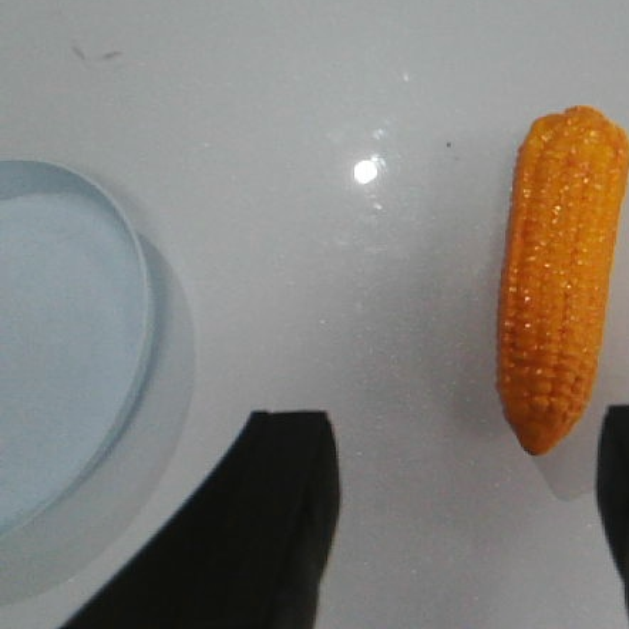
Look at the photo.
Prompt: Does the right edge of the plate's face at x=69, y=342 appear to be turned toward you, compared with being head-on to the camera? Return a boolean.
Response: True

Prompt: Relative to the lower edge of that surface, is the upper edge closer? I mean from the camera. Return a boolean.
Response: False

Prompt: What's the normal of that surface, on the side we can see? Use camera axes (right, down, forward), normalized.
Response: (-0.33, -0.28, -0.90)

